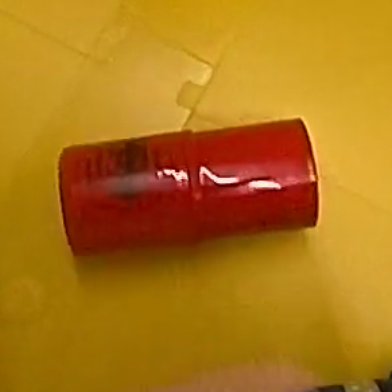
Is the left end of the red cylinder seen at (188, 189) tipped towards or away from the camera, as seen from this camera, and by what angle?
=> towards by 1 deg
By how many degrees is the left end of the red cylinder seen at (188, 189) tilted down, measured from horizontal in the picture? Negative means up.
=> 8
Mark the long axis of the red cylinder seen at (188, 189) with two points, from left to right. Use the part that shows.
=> (61, 207) and (316, 170)
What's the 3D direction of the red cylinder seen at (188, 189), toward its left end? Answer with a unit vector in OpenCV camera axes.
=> x=-0.99, y=0.14, z=-0.03
